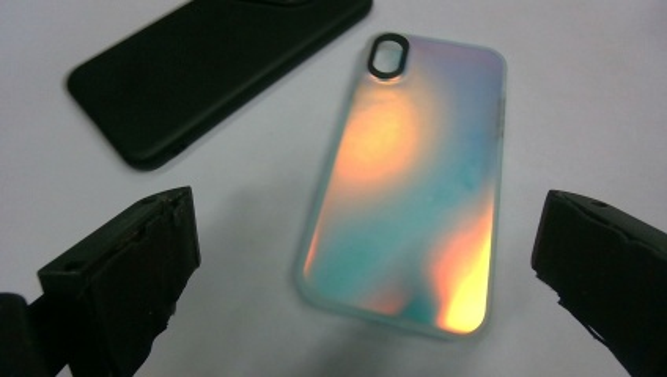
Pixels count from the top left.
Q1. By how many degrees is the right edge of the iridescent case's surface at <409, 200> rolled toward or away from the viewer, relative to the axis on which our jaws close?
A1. 0°

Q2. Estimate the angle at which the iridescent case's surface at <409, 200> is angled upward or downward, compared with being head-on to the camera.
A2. up by 22°

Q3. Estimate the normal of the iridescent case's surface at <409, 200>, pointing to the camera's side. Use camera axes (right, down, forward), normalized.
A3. [0.00, -0.40, -0.92]

